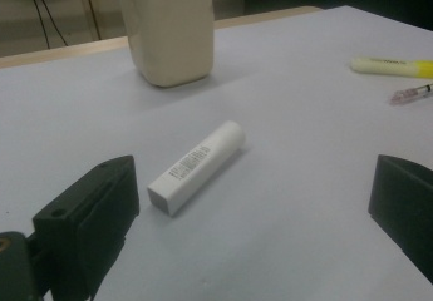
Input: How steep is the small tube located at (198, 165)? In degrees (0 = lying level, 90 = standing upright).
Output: 2°.
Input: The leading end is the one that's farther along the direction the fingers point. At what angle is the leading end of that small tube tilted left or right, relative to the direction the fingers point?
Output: Right by 37°.
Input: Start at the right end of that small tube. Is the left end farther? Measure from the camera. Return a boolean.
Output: False
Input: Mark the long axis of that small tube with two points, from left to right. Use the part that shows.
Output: (154, 205) and (239, 126)
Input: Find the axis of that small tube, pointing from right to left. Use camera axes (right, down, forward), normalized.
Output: [-0.59, 0.56, -0.58]
